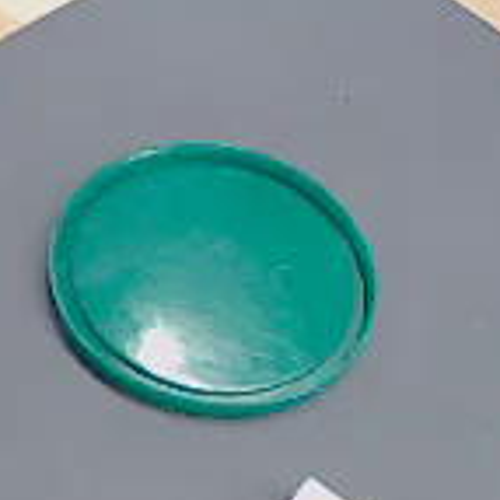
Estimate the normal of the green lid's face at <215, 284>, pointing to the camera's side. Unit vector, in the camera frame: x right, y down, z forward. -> x=0.16, y=-0.60, z=-0.78
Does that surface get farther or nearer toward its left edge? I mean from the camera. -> Nearer
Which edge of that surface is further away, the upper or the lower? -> Upper
